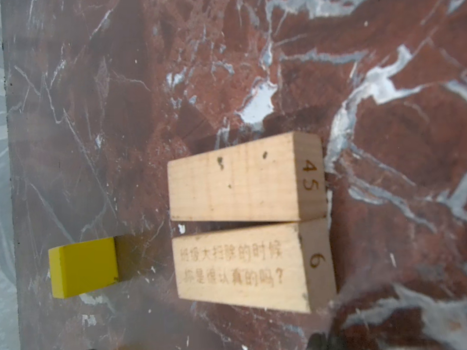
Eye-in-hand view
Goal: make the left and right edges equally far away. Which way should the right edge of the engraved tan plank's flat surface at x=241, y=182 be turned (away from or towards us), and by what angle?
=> turn it 52 degrees away from us
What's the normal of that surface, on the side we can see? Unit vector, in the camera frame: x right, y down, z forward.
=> [-0.80, 0.03, -0.60]
